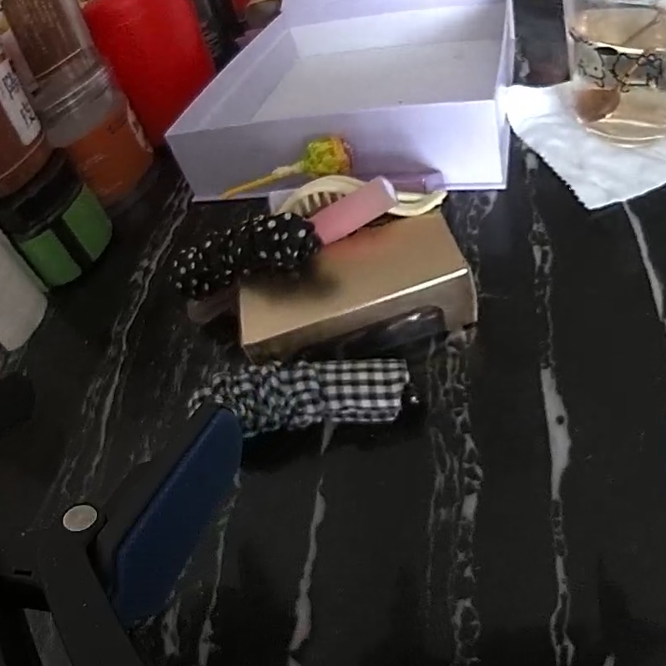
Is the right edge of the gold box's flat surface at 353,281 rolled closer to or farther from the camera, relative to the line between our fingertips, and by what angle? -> 8 degrees closer
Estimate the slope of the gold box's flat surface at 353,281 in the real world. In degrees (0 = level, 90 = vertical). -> 1 degree
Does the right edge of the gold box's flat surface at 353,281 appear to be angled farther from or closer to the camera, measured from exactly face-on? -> Closer
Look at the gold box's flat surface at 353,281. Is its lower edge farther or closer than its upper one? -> Closer
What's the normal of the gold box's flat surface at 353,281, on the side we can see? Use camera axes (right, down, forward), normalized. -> [-0.30, -0.58, -0.76]
